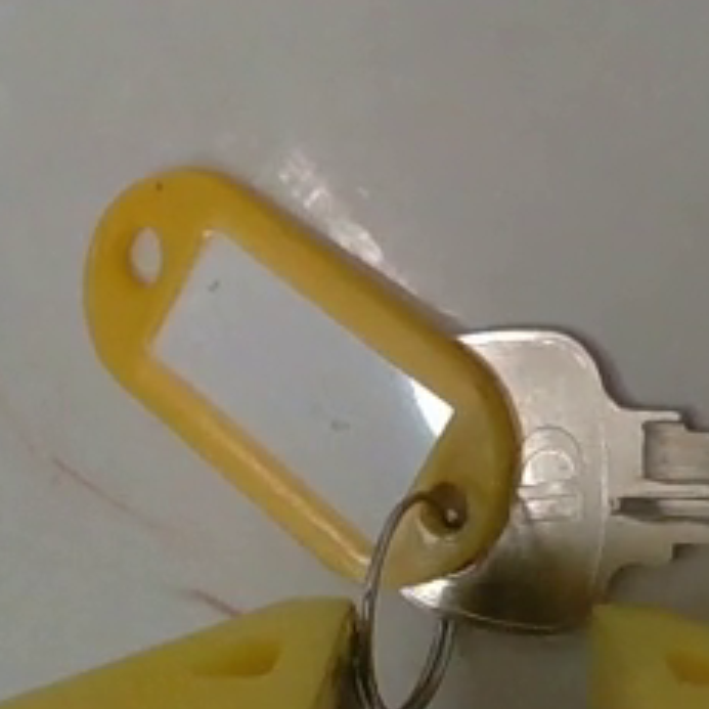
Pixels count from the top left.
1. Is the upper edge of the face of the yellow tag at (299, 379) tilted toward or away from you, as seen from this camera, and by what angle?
6° toward me.
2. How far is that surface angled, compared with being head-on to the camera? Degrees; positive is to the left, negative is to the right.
33
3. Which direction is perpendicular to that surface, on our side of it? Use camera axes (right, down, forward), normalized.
[-0.50, 0.07, -0.86]
